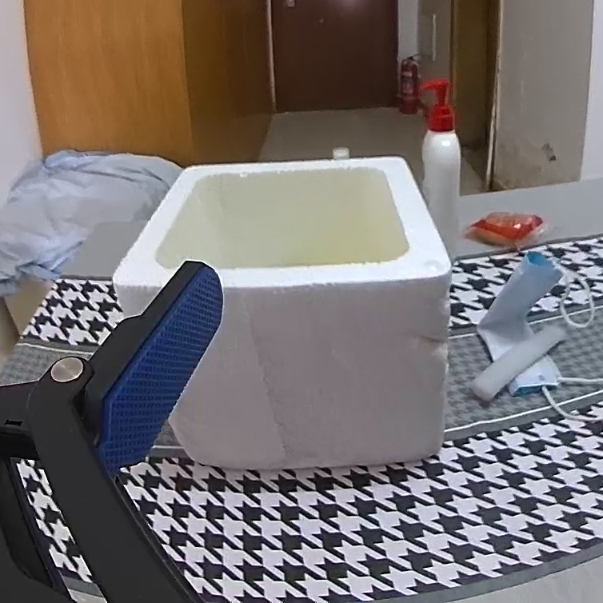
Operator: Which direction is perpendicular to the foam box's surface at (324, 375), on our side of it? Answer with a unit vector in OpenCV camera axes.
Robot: [-0.02, 0.59, -0.80]
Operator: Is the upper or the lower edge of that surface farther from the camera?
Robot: The lower edge
